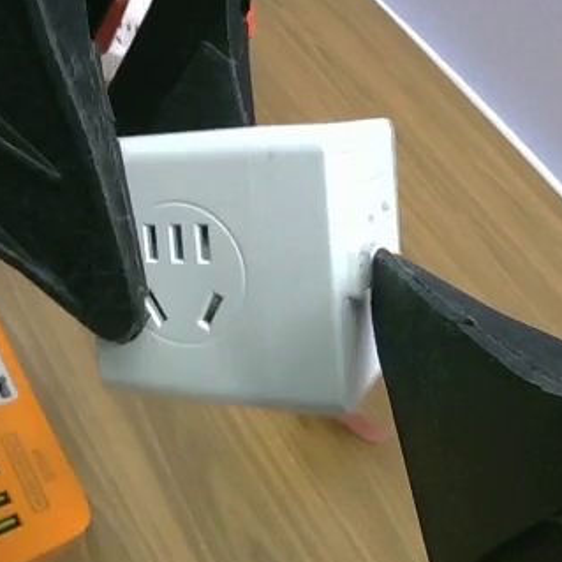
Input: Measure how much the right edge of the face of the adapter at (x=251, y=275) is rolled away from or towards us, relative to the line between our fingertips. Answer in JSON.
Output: {"direction": "towards", "degrees": 27}
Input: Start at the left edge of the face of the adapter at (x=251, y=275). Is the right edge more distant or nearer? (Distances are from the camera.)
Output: Nearer
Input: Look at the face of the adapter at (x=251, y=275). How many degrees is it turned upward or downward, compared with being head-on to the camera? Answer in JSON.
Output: {"direction": "down", "degrees": 14}
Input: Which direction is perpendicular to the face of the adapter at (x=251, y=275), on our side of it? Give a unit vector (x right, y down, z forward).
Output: x=-0.34, y=0.22, z=-0.91
